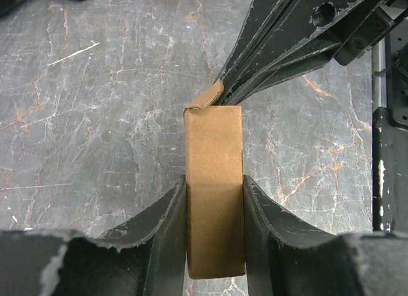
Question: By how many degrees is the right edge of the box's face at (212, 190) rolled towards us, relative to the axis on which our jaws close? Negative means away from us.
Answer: -6

